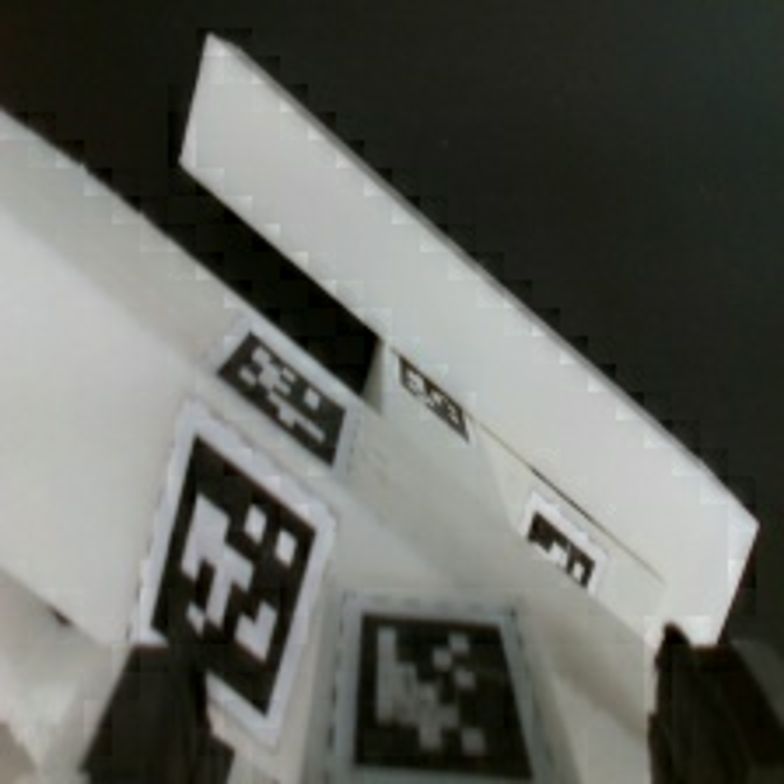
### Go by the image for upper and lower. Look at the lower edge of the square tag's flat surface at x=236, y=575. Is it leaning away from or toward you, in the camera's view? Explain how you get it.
Normal (right, down, forward): [-0.02, 0.24, -0.97]
Result: away from me

